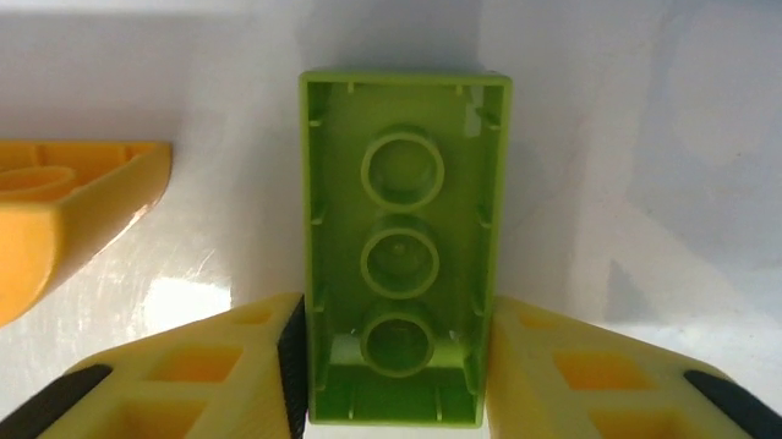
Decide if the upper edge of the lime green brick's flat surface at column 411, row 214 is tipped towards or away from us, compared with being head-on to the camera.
towards us
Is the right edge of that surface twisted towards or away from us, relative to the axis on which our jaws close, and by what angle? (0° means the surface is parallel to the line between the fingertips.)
1 deg towards us
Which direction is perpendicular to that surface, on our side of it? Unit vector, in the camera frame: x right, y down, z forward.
(-0.02, 0.38, -0.92)
